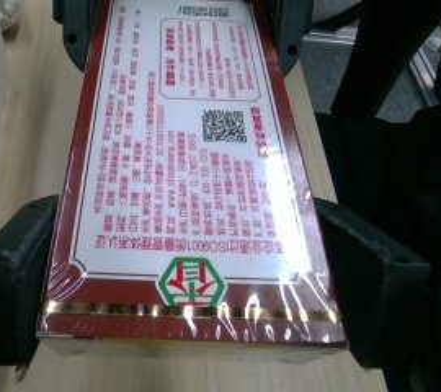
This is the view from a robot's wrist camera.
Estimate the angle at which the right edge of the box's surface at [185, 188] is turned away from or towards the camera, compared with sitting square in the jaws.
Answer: Away from the camera by 2°
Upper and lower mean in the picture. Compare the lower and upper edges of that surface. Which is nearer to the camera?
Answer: The lower edge
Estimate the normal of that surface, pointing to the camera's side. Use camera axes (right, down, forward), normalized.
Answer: (0.20, -0.48, -0.85)
